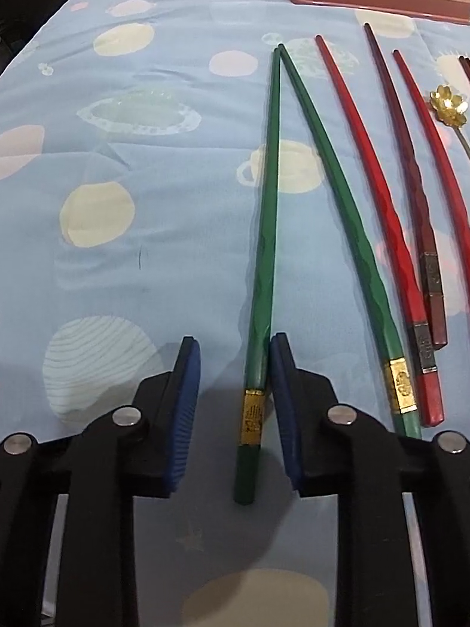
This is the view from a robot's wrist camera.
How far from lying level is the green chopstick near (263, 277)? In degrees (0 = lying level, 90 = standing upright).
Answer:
0°
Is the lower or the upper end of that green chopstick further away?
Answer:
Upper
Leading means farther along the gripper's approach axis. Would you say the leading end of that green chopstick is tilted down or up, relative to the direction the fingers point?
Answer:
Up
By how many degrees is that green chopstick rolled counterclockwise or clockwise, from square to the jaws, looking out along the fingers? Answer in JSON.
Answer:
{"direction": "clockwise", "degrees": 8}
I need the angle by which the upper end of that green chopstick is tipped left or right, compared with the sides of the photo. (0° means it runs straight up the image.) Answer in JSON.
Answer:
{"direction": "right", "degrees": 4}
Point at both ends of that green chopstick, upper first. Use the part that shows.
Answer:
(276, 48) and (242, 505)
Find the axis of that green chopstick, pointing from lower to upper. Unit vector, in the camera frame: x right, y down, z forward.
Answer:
(0.10, -0.95, 0.31)
